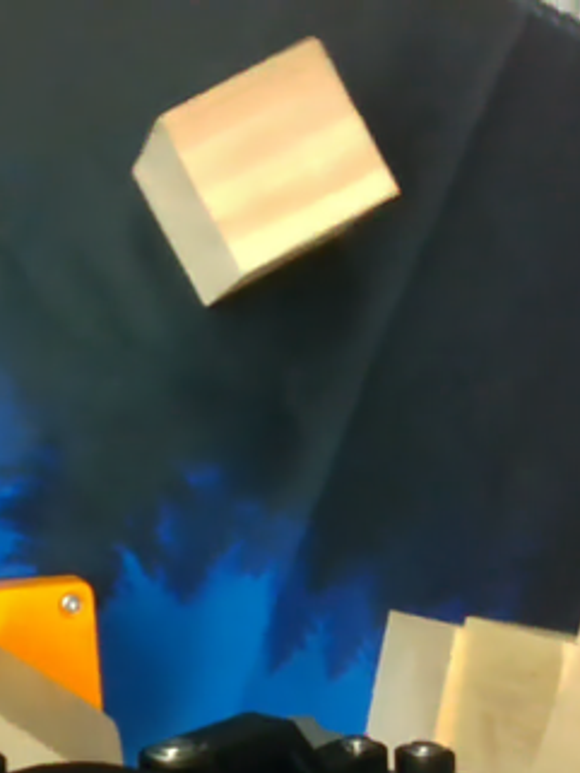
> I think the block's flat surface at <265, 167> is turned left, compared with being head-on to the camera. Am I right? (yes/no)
No.
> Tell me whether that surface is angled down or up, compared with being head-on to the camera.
Up.
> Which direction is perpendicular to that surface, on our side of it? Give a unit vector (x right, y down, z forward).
(0.28, -0.09, -0.96)
